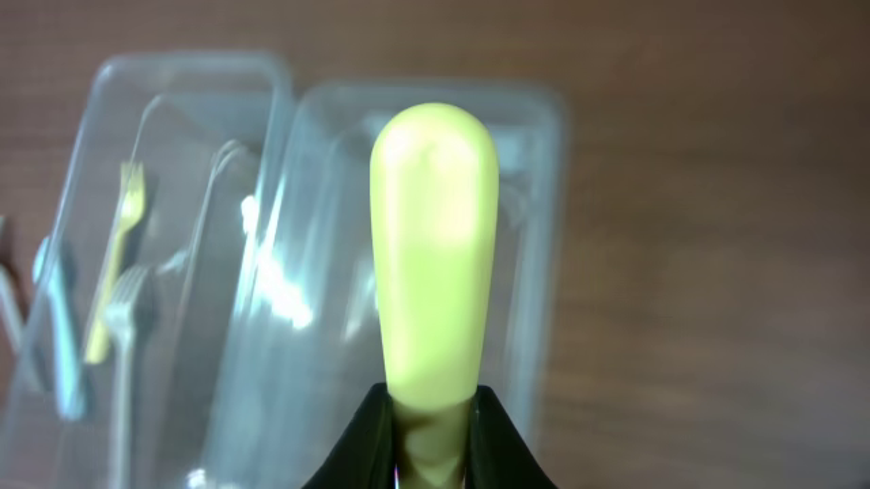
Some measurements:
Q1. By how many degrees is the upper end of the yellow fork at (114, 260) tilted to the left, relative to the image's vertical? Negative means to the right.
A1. -15

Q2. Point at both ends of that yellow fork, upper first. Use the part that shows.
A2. (141, 163) and (86, 363)

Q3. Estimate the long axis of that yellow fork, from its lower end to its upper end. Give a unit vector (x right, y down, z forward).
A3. [0.18, -0.98, 0.13]

